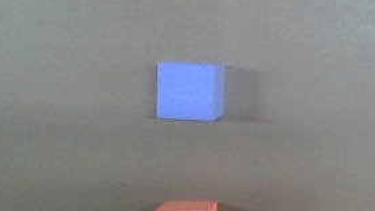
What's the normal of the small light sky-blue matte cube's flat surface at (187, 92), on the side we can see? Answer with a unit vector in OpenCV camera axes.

[-0.26, 0.11, -0.96]

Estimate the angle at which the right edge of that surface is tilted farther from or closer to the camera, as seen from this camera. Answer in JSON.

{"direction": "closer", "degrees": 15}

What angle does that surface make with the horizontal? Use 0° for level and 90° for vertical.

0 degrees.

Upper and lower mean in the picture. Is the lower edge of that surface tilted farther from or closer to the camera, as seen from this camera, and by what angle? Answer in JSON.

{"direction": "farther", "degrees": 5}

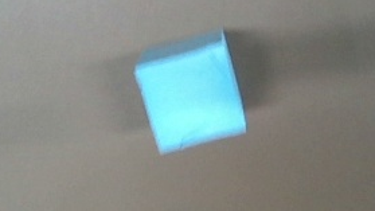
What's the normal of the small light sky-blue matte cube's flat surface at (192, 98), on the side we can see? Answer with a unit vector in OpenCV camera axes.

[-0.04, 0.33, -0.94]

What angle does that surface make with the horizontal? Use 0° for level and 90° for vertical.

2 degrees.

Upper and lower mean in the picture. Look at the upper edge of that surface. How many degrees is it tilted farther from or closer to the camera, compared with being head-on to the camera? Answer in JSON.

{"direction": "closer", "degrees": 18}

